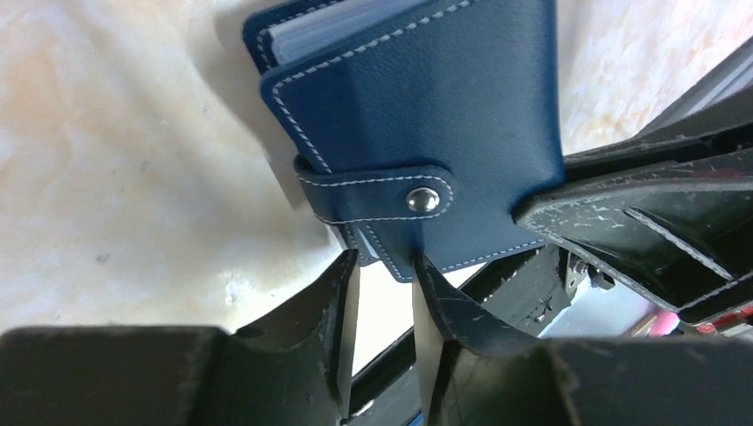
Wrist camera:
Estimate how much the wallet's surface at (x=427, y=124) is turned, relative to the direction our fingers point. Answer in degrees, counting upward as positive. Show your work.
Normal (right, down, forward): [0.11, 0.67, -0.73]
Fingers: [0.01, -0.76, 0.65]
Result: 7
